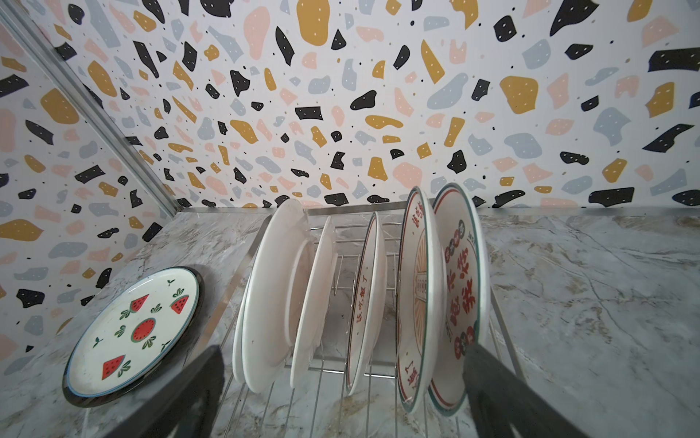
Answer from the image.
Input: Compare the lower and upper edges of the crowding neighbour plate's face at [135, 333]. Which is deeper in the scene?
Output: upper
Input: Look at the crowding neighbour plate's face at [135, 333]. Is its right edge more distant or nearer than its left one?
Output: nearer
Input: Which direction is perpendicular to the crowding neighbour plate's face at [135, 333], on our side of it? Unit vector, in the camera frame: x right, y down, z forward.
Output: x=-0.21, y=-0.73, z=-0.65
